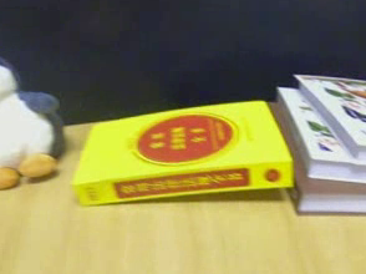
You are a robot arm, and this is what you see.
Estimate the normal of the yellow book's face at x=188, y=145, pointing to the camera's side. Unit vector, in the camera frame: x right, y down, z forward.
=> (-0.21, -0.85, -0.49)
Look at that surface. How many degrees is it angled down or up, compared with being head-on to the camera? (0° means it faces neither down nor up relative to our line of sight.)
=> Up by 58 degrees
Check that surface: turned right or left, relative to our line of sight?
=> Left
